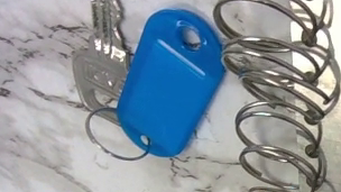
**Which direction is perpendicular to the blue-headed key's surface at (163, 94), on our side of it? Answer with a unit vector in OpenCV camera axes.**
(-0.50, 0.36, -0.78)

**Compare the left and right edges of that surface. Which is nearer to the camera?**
The right edge.

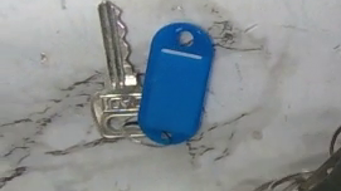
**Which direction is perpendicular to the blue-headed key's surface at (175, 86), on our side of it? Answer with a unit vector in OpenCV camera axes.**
(-0.19, 0.23, -0.96)

